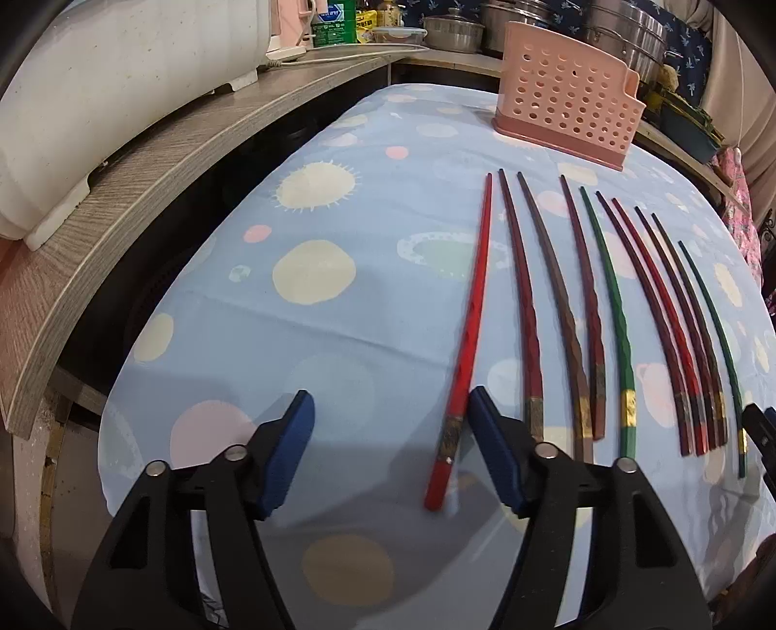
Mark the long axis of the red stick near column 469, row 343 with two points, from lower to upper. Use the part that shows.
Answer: column 430, row 510 and column 488, row 173
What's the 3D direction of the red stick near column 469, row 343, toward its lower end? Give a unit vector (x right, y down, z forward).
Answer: x=-0.28, y=0.81, z=-0.52
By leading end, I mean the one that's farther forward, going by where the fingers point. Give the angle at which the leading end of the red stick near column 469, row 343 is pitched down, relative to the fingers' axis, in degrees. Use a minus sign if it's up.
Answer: -42
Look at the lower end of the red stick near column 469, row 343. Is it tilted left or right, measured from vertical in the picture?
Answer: left
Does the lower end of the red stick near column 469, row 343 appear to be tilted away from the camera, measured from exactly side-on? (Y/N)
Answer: N
